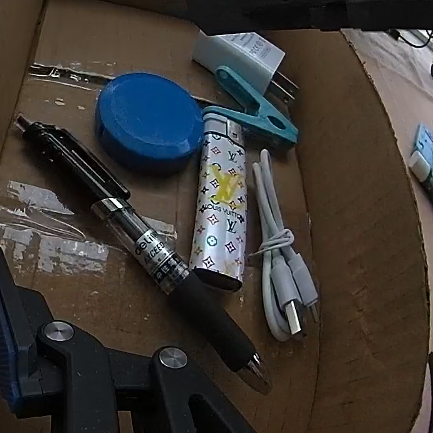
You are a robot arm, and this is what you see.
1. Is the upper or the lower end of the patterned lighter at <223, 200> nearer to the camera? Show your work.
Ends: upper <222, 110>; lower <213, 290>
Axis, lower to upper (right, down, forward): (0.05, -0.80, 0.59)
Result: the lower end
